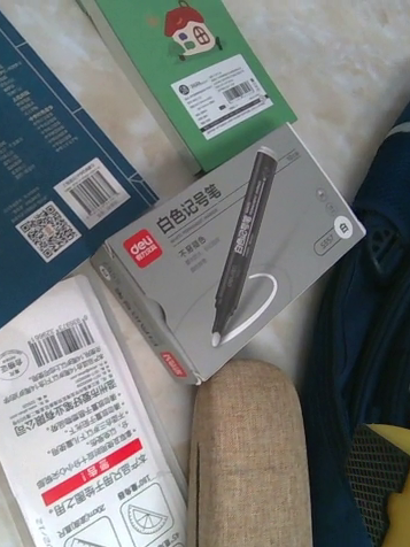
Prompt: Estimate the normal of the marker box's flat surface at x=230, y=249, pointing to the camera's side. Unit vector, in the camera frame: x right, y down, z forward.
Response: x=0.46, y=-0.22, z=-0.86

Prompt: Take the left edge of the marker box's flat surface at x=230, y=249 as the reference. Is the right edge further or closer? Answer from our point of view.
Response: Further.

